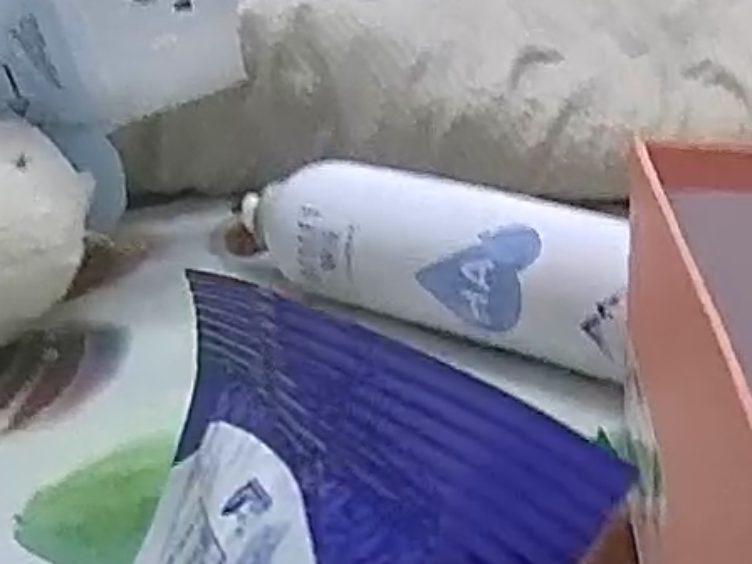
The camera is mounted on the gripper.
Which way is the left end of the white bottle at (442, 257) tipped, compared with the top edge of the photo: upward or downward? Up.
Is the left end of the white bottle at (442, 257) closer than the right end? No.
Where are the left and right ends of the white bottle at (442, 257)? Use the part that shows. (242, 202) and (640, 322)
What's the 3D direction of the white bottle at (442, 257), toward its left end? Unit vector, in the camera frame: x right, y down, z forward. (-0.78, -0.24, 0.58)
